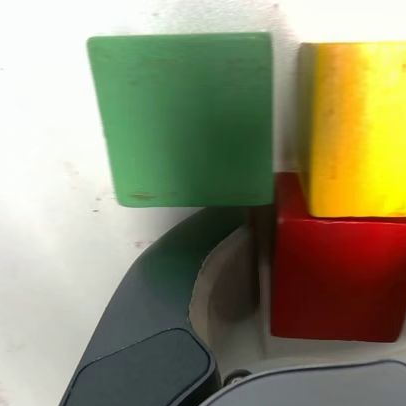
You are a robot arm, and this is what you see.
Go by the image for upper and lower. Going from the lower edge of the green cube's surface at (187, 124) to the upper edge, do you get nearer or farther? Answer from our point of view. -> Nearer
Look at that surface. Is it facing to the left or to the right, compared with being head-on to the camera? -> Left
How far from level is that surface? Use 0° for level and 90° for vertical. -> 2 deg
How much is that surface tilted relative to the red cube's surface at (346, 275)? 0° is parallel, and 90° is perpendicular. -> 2 deg
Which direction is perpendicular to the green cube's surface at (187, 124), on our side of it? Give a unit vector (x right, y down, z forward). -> [-0.11, 0.36, -0.93]
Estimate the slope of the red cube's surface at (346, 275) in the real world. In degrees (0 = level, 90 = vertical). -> 3 deg
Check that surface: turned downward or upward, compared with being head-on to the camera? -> Down
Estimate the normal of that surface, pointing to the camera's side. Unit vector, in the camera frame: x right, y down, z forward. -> [-0.12, 0.32, -0.94]
